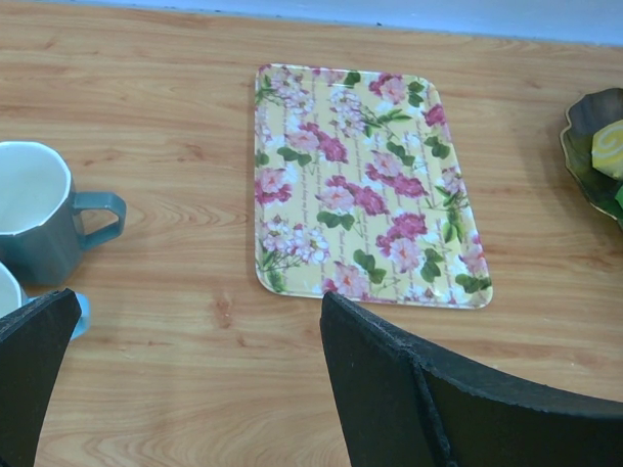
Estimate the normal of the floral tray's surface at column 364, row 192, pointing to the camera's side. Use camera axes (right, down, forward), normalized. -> x=0.26, y=-0.51, z=-0.82
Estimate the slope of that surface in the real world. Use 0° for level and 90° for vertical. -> 0°.
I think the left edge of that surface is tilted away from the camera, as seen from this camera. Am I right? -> Nope.
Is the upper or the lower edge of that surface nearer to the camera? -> Lower.
